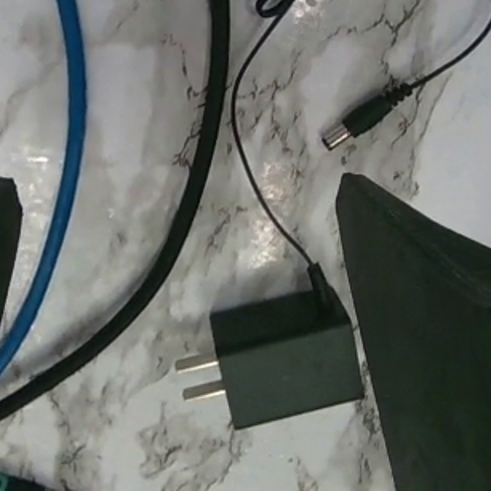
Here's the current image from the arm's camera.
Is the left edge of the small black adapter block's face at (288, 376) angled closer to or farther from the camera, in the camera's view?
Closer to the camera.
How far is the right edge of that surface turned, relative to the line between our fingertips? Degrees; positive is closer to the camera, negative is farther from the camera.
-5
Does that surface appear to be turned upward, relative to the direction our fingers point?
Yes.
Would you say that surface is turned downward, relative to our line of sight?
Yes.
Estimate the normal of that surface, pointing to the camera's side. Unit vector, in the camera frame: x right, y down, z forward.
(0.15, 0.42, -0.89)
